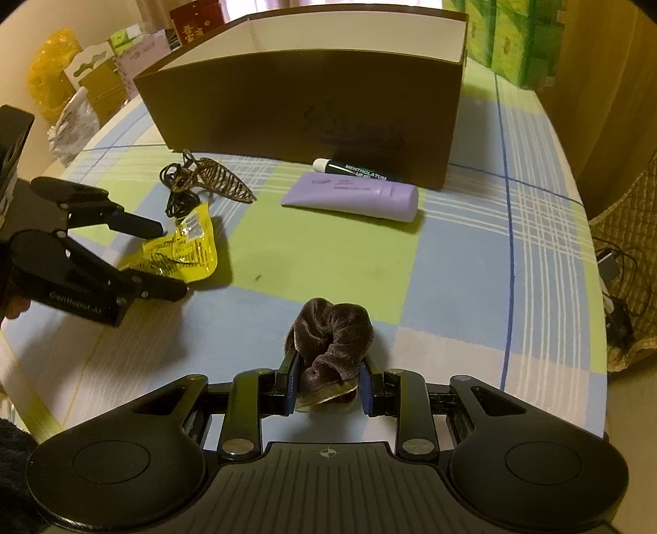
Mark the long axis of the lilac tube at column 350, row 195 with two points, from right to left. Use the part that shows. column 417, row 207 and column 283, row 186
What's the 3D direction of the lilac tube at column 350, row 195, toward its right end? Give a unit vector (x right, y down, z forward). x=0.84, y=0.25, z=-0.49
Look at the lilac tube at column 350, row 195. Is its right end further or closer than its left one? closer
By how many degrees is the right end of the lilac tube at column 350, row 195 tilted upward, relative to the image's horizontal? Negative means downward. -9
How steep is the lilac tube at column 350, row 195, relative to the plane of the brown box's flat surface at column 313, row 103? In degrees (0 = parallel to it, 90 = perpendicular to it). 5 degrees
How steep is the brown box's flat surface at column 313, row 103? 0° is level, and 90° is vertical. 89 degrees
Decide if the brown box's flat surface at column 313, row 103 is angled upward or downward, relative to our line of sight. downward
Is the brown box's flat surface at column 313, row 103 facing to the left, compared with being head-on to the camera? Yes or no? yes
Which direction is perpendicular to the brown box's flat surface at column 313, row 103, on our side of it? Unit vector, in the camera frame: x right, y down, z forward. x=-0.39, y=0.81, z=-0.45
